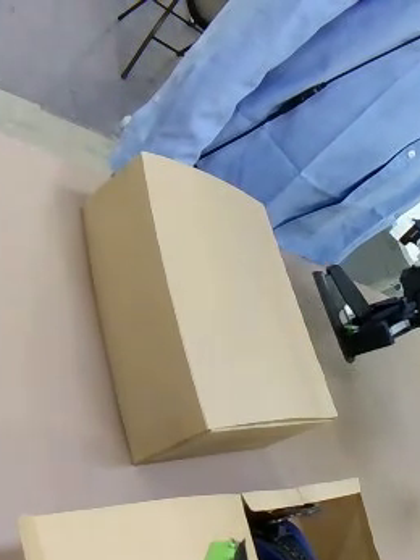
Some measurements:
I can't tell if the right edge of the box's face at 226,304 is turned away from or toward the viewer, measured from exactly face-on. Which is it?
Away from the viewer
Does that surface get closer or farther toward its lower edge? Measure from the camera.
Closer
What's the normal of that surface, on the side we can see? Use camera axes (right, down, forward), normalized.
x=0.69, y=-0.45, z=-0.57
